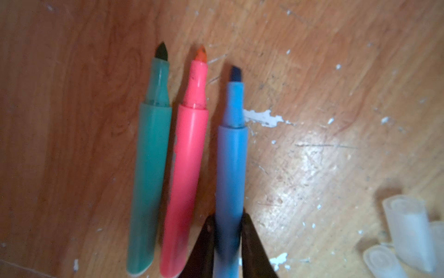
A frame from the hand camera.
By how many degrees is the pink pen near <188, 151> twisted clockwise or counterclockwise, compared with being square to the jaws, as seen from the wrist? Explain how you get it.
Ends: upper <202, 46>; lower <171, 277>
Axis, lower to upper (right, down, forward): [0.18, -0.95, -0.25]
Fingers: [0.01, -0.48, 0.88]
Result: Clockwise by 11°
